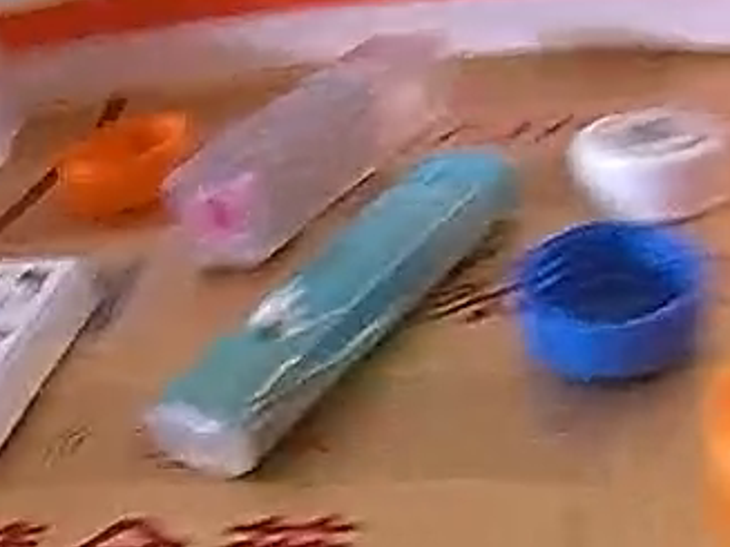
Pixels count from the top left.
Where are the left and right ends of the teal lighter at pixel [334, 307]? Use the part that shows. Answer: [175, 466] and [500, 155]
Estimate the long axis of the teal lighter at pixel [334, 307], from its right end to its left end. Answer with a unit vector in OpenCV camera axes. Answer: (-0.59, 0.56, -0.59)
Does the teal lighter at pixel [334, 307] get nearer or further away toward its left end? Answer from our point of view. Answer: nearer
